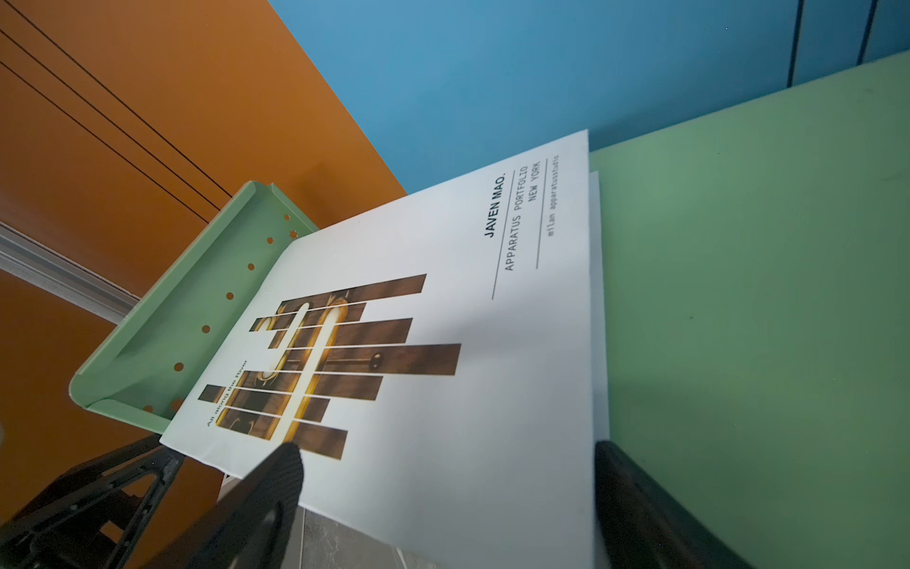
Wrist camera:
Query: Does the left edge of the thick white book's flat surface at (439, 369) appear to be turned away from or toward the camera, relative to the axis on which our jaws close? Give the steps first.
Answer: Normal (right, down, forward): [-0.47, -0.58, -0.66]
Line between the fingertips: [1.00, 0.00, 0.04]
Result: away
